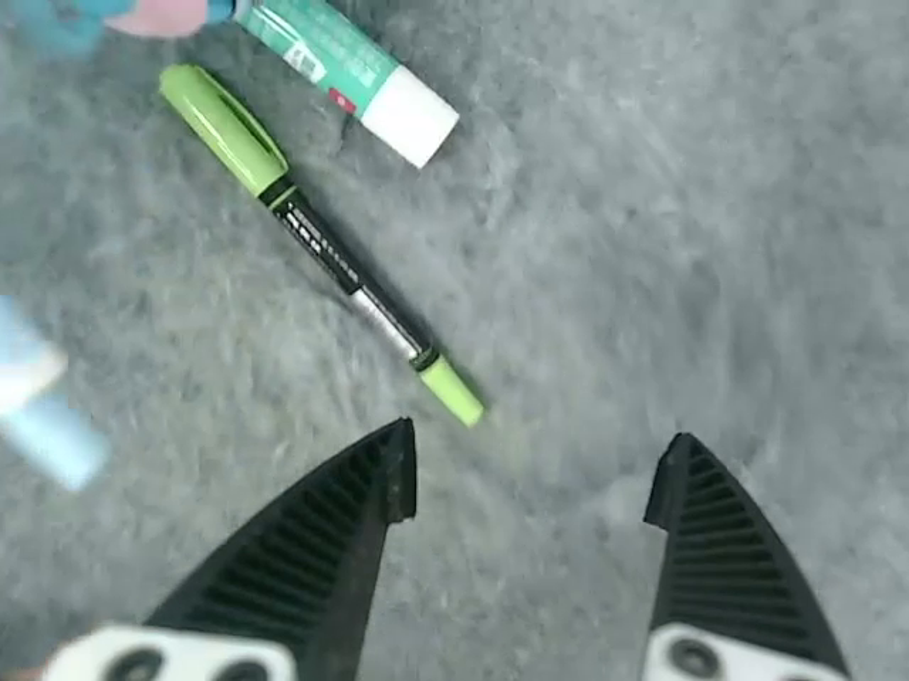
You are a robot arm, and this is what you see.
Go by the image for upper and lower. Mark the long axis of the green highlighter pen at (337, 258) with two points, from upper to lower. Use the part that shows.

(170, 66) and (478, 420)

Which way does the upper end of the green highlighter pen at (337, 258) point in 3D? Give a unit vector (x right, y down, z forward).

x=-0.62, y=-0.74, z=-0.26

